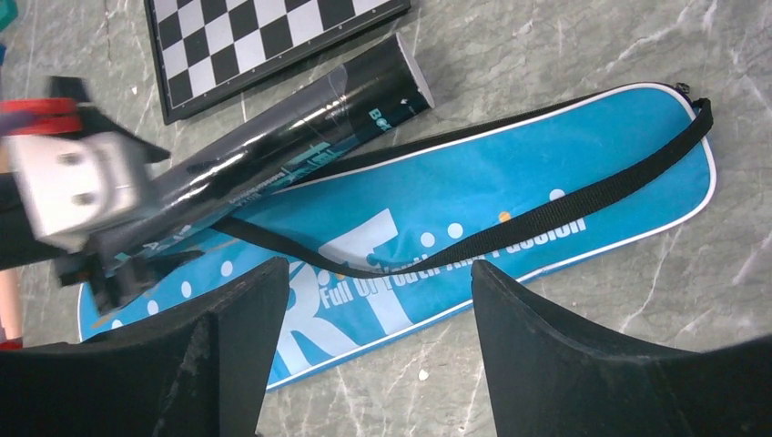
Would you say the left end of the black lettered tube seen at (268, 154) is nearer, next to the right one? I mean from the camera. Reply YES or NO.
NO

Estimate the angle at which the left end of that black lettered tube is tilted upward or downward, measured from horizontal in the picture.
32 degrees downward

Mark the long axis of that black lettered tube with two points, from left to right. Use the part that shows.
(98, 260) and (416, 64)

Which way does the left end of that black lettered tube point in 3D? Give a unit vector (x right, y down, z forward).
x=-0.86, y=0.44, z=0.27

